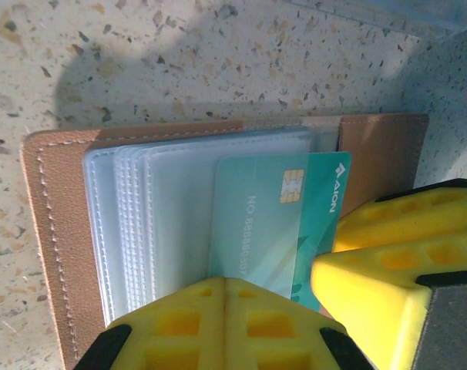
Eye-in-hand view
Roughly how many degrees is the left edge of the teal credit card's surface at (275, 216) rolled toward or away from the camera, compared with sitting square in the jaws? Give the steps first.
Normal (right, down, forward): (0.51, 0.28, -0.81)
Line between the fingertips: (1.00, 0.00, 0.02)
Result: 30° toward.
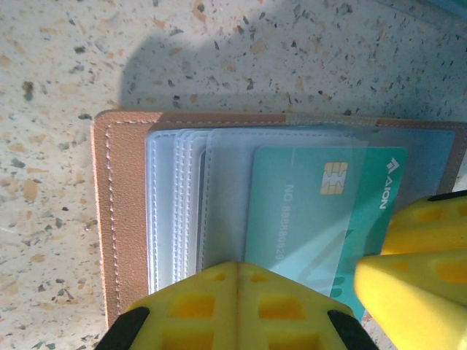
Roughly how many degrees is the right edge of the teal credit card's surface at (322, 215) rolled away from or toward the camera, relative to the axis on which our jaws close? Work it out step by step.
Normal (right, down, forward): (0.22, 0.33, -0.92)
Line between the fingertips: (1.00, 0.00, -0.02)
Result: 14° away.
